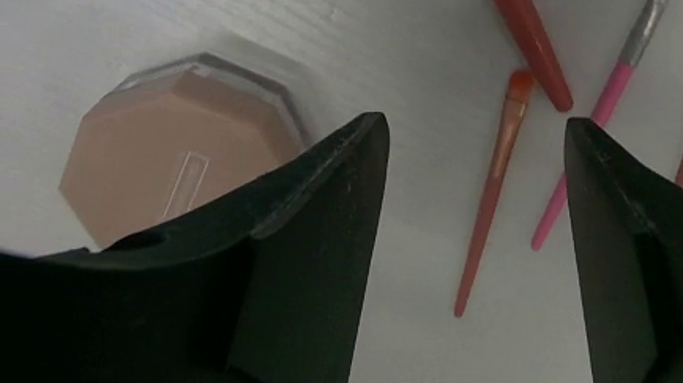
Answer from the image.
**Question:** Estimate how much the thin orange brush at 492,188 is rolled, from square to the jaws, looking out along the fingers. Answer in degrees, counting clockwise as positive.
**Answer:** 15

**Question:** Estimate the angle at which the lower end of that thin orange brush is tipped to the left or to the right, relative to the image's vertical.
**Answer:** 15° to the left

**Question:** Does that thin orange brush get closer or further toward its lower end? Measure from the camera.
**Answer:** further

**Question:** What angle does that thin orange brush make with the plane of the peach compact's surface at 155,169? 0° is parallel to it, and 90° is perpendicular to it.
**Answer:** 3°

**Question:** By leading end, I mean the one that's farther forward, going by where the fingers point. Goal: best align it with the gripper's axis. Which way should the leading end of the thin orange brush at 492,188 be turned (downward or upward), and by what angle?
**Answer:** turn it 62° downward

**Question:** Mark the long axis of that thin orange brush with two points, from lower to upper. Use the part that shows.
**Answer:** 457,316 and 525,70

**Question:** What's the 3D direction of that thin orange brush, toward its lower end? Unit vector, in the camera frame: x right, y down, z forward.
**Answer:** (-0.11, 0.79, 0.60)

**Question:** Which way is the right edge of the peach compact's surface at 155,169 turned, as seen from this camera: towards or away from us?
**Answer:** towards us

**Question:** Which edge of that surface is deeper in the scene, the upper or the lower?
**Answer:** the lower edge

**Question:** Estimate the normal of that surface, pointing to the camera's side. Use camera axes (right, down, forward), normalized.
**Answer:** (-0.12, 0.55, -0.83)

